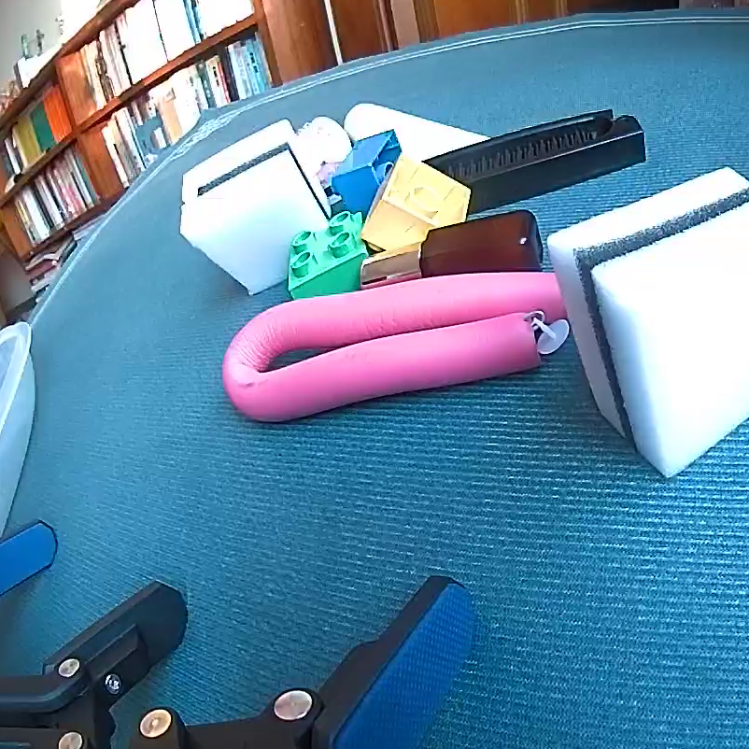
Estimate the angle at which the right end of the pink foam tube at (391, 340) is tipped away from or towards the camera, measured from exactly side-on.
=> towards the camera by 28°
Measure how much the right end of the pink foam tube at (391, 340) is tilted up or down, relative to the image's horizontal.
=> up by 10°
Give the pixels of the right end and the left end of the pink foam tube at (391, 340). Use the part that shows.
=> (565, 314) and (221, 374)
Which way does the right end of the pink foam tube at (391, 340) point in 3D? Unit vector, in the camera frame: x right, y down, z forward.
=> x=0.88, y=-0.13, z=-0.46
